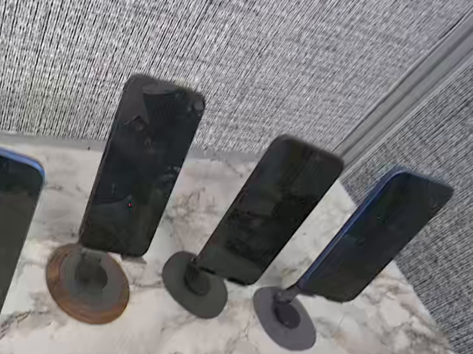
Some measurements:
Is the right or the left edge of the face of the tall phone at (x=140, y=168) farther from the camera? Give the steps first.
Normal (right, down, forward): (0.45, 0.36, -0.82)
Result: right
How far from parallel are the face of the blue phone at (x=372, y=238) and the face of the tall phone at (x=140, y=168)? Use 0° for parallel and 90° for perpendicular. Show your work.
Normal (right, down, forward): (0.29, 0.49, -0.82)
Other normal: (0.45, 0.36, -0.82)
Result: 12 degrees
